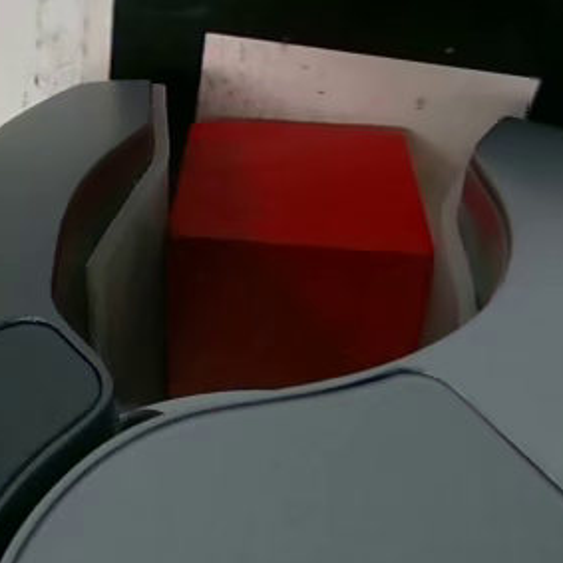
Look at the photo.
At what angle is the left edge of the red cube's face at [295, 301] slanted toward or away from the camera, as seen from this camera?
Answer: Toward by 1°.
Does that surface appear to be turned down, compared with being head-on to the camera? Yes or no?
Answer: Yes.
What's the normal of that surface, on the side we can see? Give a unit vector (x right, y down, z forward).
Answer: x=0.00, y=0.50, z=-0.87
